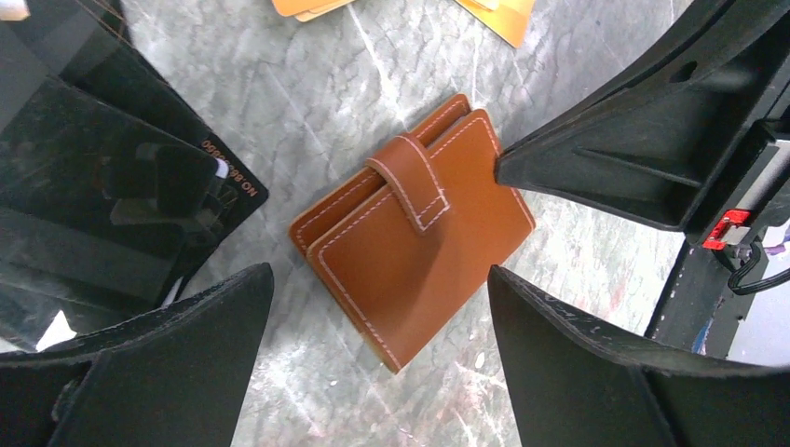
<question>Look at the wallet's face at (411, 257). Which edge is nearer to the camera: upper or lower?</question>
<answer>Upper.</answer>
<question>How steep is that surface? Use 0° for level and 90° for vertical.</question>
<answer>5 degrees.</answer>
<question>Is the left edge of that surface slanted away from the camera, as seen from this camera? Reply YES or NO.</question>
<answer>NO</answer>
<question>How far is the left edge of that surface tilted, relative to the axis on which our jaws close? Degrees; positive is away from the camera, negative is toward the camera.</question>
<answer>-34</answer>
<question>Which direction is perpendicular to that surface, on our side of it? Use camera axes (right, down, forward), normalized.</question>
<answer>(0.55, 0.08, -0.83)</answer>
